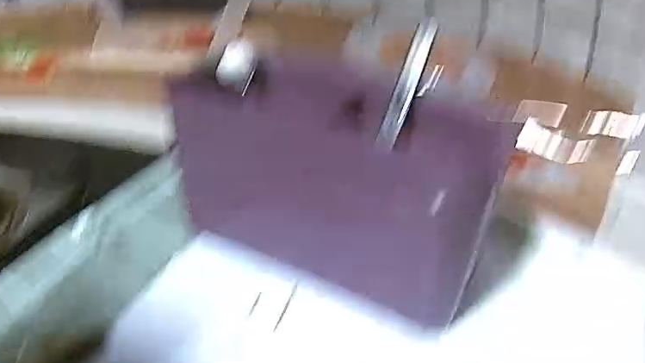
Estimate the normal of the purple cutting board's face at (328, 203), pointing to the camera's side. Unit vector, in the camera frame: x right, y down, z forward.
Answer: [-0.45, 0.41, -0.79]
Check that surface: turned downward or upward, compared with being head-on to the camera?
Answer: downward
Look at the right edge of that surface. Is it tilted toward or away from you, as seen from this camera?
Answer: toward me
